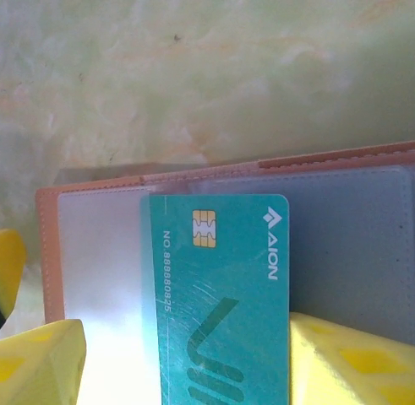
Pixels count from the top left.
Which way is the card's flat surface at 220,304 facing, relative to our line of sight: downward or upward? Downward
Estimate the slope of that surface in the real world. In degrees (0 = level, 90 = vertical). 3°
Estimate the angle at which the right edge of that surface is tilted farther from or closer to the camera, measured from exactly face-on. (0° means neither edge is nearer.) 28° closer to the camera
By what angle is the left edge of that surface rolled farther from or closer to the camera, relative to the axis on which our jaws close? 34° farther from the camera
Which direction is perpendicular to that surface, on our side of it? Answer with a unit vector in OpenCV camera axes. [-0.47, 0.08, -0.88]
